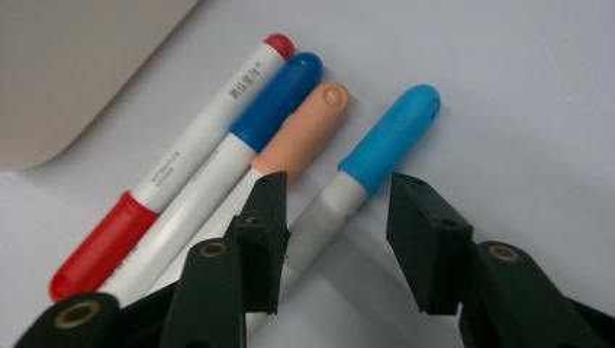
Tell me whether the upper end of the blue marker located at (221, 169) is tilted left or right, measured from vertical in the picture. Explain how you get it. Ends: upper (314, 55); lower (115, 301)
Result: right
